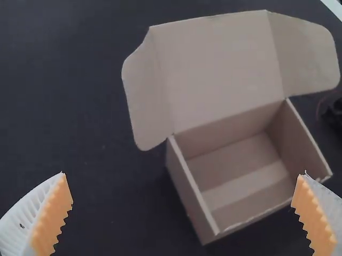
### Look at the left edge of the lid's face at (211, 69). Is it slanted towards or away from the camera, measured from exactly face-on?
towards

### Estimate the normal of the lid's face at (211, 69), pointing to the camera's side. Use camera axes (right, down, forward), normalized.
(0.25, 0.13, -0.96)

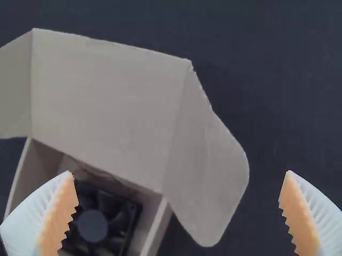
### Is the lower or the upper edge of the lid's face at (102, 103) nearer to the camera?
upper

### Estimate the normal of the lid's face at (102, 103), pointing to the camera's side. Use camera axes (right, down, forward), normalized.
(-0.30, 0.39, -0.87)

